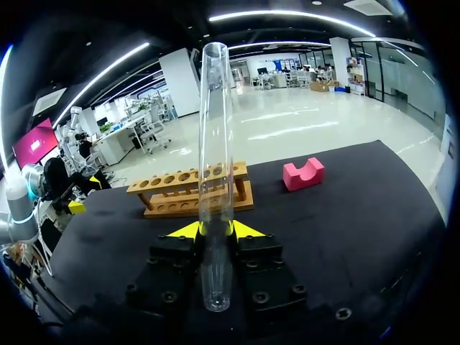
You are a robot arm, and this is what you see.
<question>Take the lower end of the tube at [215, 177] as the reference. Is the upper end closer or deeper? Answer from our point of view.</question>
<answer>deeper</answer>
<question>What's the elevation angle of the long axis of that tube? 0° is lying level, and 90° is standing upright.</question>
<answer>46 deg</answer>
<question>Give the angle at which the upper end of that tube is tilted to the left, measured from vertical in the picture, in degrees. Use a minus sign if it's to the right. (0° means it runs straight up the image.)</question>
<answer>2</answer>
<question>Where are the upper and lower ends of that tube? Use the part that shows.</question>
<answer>[212, 42] and [220, 311]</answer>
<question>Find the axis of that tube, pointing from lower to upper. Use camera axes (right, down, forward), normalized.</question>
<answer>[-0.04, -0.99, 0.13]</answer>
